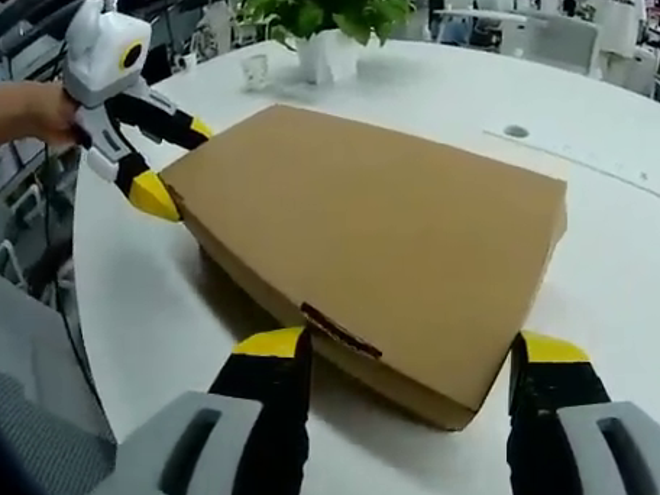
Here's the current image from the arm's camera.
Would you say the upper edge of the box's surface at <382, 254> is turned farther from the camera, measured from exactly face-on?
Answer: Yes.
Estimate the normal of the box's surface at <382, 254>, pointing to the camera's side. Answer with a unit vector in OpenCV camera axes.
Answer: (-0.22, -0.65, -0.73)
